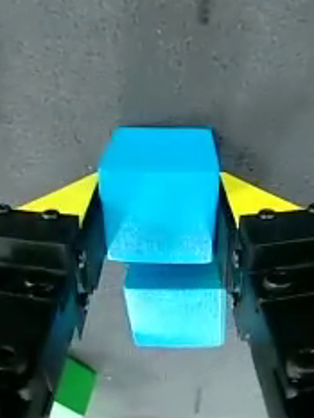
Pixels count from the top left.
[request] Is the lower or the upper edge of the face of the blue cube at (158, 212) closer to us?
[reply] The upper edge.
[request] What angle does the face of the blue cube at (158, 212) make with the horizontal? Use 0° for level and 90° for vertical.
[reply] 3°.
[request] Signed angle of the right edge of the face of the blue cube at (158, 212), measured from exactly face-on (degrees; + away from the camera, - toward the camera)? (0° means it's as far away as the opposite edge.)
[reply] -7
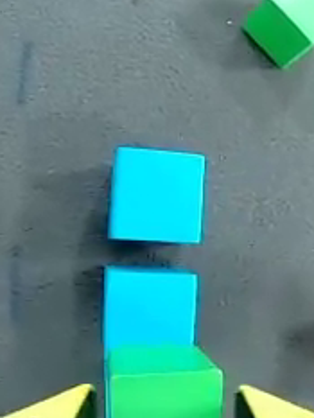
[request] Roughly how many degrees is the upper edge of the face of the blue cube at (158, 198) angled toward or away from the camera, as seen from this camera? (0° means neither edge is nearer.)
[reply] Away from the camera by 8°.
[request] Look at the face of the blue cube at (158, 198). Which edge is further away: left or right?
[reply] The right edge.
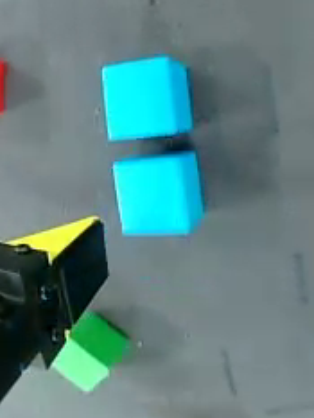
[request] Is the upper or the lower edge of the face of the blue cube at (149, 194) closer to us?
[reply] The upper edge.
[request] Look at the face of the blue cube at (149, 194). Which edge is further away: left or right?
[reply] The left edge.
